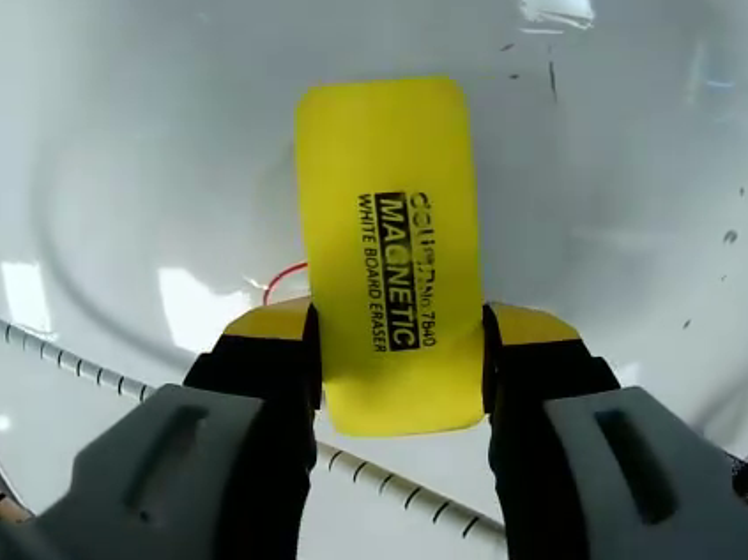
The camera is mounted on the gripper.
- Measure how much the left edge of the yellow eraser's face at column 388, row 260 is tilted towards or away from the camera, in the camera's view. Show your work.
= Normal (right, down, forward): (-0.06, 0.22, -0.97)
Result: Away by 1°.
